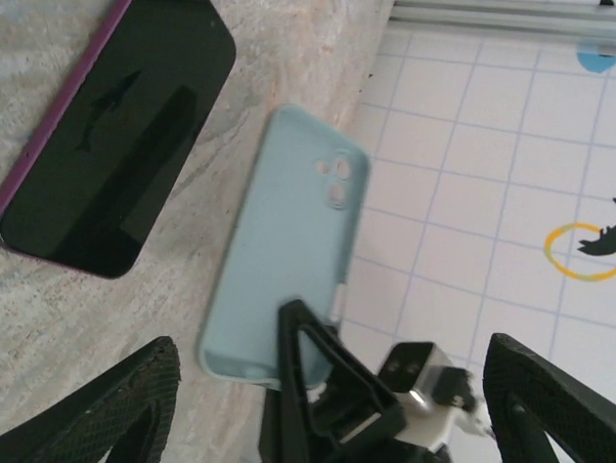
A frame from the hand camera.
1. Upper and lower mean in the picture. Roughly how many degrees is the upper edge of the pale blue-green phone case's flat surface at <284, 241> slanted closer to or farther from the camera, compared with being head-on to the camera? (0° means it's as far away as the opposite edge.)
4° farther from the camera
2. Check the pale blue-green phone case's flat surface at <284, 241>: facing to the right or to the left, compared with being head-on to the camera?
To the right
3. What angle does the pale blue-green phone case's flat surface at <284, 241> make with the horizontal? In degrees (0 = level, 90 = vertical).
38°
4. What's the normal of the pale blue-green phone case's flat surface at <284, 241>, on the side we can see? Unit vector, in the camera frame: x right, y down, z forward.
[0.57, -0.08, -0.82]
